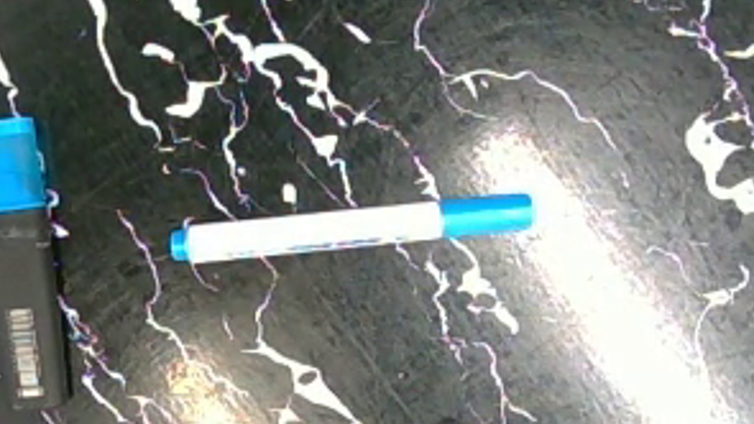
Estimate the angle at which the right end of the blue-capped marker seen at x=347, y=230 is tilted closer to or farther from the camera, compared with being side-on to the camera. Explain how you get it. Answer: Ends: right x=533, y=210; left x=171, y=249
Axis, left to right (right, down, forward): [0.99, -0.10, 0.03]
Result: 0 degrees
